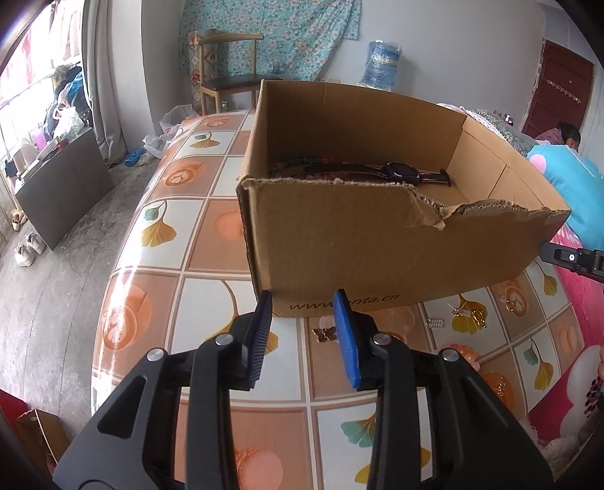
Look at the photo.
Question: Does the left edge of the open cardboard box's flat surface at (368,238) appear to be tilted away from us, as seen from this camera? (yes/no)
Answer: No

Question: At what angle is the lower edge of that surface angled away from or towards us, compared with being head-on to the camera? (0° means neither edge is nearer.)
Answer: Away by 51°

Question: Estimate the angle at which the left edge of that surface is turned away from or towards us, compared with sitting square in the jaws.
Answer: Towards by 5°

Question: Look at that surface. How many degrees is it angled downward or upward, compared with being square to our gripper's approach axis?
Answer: Down by 34°

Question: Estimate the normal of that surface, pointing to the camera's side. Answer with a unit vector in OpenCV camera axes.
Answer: (0.09, 0.77, -0.64)

